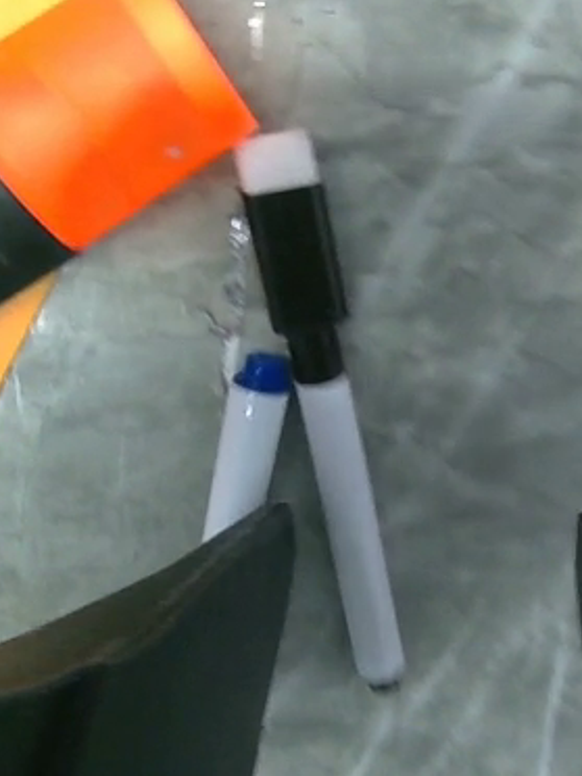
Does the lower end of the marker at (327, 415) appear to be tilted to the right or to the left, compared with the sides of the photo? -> Right
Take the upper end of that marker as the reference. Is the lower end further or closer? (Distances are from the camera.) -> Further
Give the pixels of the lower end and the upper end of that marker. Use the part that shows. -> (385, 688) and (269, 133)
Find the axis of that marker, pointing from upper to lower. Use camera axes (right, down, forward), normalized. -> x=0.20, y=0.88, z=0.44
